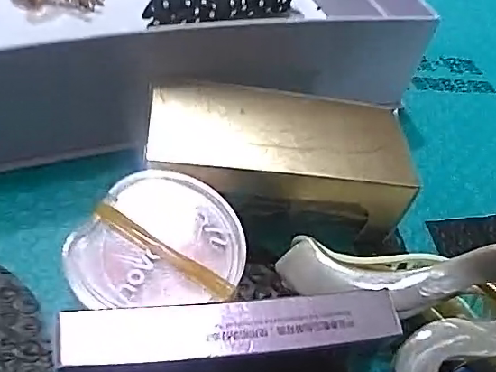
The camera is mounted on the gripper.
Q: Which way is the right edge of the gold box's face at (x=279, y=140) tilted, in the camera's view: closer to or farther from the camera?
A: farther
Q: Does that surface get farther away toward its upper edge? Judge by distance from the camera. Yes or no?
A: yes
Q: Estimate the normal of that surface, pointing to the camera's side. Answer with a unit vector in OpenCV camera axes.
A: [0.23, -0.61, -0.76]
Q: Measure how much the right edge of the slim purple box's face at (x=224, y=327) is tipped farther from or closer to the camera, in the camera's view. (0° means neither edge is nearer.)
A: farther by 12 deg
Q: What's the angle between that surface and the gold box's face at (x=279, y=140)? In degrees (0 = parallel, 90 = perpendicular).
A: 1 deg
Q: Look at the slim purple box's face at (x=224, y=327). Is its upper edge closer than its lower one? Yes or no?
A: no
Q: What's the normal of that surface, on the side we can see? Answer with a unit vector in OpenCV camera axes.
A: [0.23, -0.60, -0.77]
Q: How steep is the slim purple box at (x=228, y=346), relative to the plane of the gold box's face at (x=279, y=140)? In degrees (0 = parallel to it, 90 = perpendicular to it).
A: 2 deg
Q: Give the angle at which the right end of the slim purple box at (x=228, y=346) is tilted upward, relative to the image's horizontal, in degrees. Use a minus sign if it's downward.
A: 8
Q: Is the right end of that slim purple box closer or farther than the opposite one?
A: farther
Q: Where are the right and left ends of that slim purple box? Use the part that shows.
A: (x=399, y=318) and (x=55, y=365)
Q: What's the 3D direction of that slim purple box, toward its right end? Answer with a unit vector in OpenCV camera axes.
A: [0.95, -0.06, 0.29]
